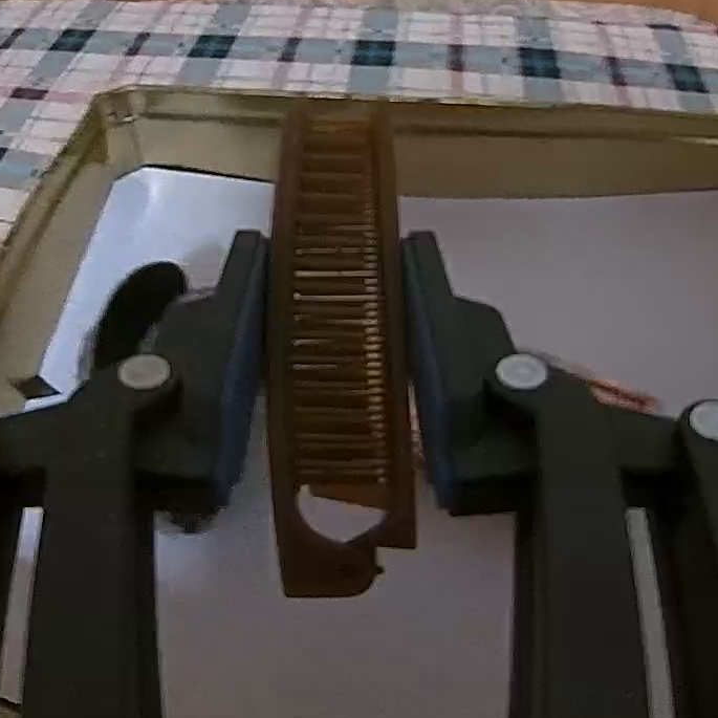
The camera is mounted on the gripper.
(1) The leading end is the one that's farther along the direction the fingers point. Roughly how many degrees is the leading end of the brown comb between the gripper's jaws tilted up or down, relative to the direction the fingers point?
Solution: 35 deg up
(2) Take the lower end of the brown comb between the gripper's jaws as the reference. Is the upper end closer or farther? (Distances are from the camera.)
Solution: Farther
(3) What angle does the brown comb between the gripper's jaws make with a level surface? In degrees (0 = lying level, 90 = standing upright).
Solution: 13 deg
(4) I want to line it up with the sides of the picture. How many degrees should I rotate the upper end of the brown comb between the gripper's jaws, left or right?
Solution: Turn it 3 deg right
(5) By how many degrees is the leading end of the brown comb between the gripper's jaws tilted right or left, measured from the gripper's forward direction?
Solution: 3 deg left
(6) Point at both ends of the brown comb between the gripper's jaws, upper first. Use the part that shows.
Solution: (325, 107) and (349, 596)
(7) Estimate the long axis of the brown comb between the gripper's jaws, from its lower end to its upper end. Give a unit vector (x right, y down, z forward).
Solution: x=-0.06, y=-0.96, z=0.27
